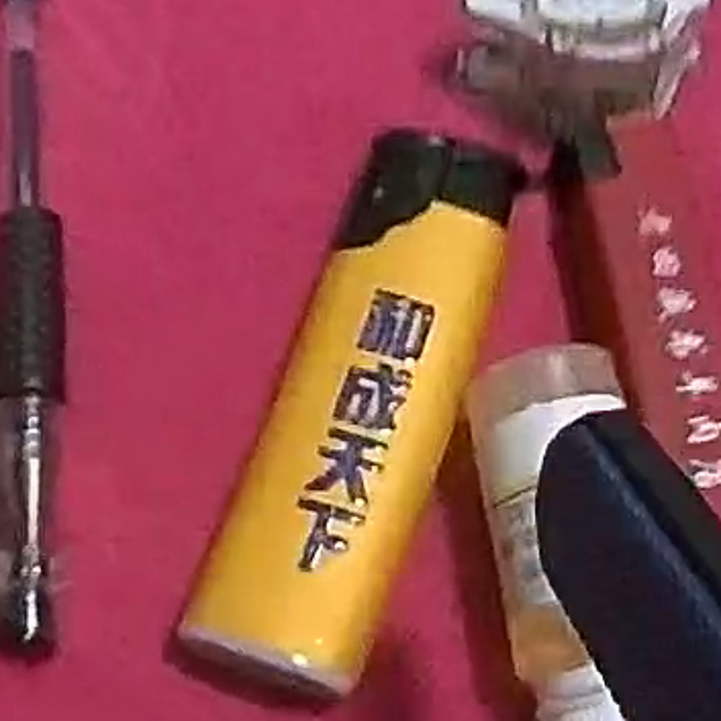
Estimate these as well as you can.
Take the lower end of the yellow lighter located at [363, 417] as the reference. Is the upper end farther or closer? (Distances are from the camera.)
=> farther
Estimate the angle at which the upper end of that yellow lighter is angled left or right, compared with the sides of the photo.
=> right by 20 deg
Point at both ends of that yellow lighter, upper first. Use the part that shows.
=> [455, 138] and [254, 690]
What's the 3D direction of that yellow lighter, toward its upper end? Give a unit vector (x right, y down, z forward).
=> (0.31, -0.87, 0.40)
